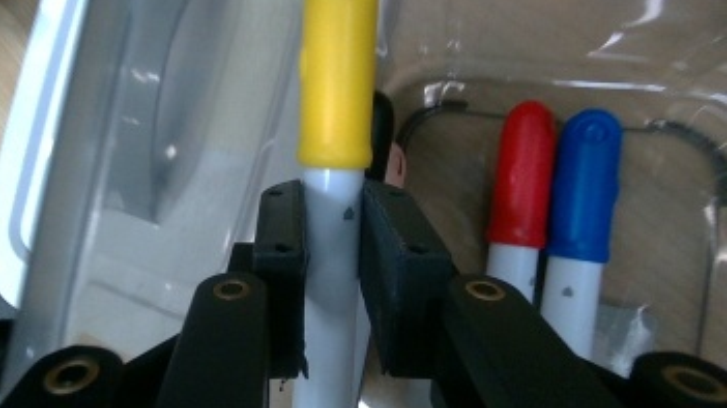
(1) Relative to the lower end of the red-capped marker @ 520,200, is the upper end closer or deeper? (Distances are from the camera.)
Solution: deeper
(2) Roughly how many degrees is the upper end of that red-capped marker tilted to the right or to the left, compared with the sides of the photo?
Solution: right by 9°
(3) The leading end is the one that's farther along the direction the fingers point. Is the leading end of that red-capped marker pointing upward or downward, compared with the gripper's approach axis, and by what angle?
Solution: up by 68°
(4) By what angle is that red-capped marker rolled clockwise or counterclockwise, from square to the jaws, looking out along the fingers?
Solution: CW by 11°
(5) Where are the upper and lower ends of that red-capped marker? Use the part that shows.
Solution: 535,102 and 506,296
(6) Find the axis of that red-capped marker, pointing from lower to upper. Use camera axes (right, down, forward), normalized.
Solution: x=0.17, y=-0.98, z=0.10
